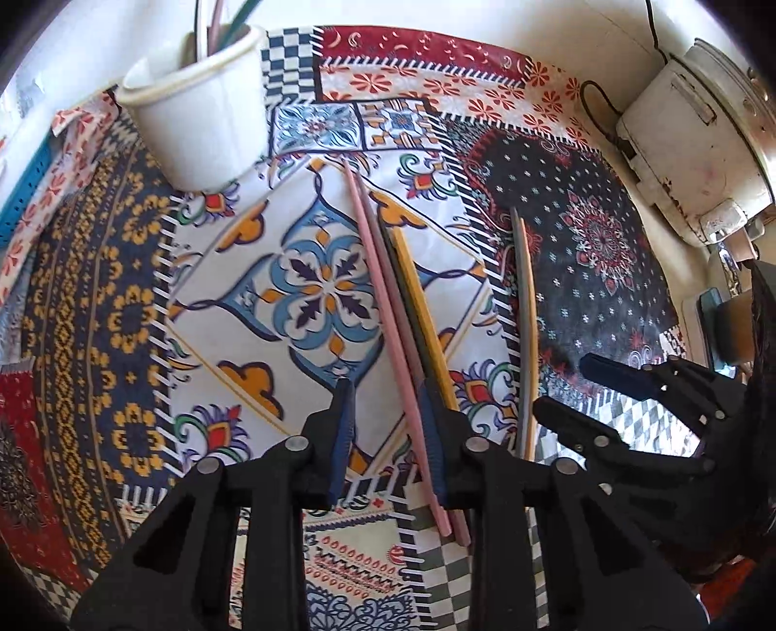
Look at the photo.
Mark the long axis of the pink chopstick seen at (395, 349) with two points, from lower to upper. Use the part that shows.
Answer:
(442, 537) and (347, 158)
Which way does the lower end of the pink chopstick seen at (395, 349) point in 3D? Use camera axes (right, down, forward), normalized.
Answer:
x=0.24, y=0.94, z=-0.23
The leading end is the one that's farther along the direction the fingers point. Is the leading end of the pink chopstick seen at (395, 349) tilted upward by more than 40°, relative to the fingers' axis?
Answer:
Yes.
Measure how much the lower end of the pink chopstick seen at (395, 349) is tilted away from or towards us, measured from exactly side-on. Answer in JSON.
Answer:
{"direction": "towards", "degrees": 10}
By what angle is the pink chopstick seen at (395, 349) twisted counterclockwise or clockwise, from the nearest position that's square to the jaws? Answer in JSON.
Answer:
{"direction": "CCW", "degrees": 16}
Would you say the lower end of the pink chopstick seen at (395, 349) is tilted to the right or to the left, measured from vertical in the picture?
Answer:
Right.
